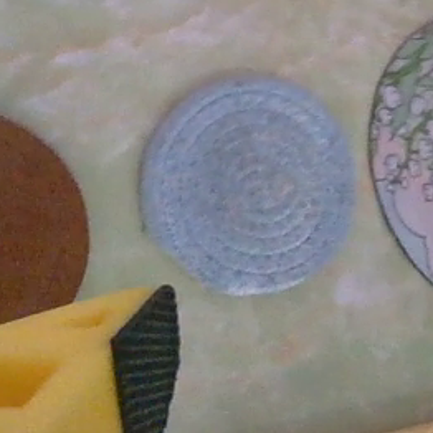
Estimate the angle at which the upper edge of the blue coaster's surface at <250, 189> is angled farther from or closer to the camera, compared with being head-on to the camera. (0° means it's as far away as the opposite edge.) 2 degrees farther
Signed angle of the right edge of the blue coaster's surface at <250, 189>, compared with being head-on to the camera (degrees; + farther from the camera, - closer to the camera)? 21
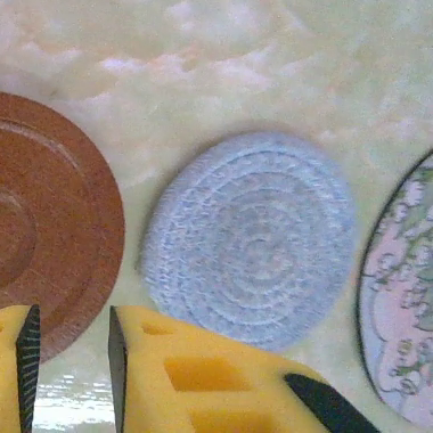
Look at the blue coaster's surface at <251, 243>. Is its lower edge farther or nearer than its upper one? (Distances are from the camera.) Farther
